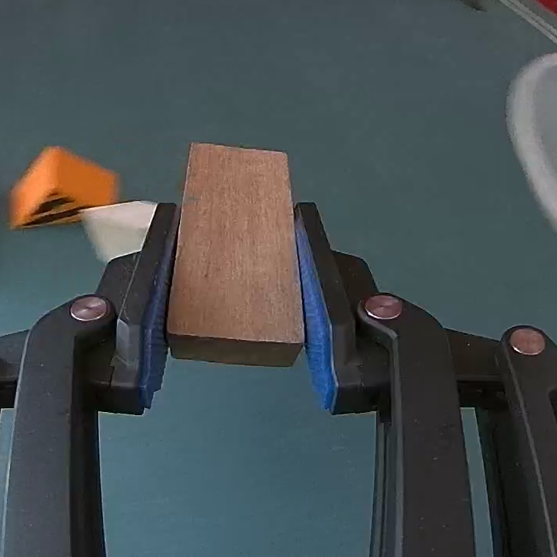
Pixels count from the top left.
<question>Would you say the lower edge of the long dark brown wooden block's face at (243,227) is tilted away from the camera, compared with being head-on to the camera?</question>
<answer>No.</answer>
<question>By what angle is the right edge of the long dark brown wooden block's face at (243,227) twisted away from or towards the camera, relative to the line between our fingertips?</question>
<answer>Away by 3 degrees.</answer>
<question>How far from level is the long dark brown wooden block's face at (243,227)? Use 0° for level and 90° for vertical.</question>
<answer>5 degrees.</answer>
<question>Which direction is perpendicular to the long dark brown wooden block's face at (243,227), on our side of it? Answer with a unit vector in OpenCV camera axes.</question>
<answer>x=0.11, y=-0.55, z=-0.83</answer>
